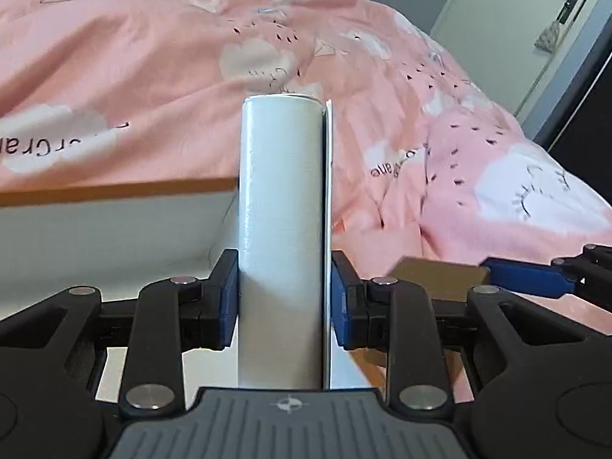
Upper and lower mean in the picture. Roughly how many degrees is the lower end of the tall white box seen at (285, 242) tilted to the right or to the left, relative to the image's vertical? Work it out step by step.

Ends: lower (284, 390); upper (286, 93)
Result: 0 degrees

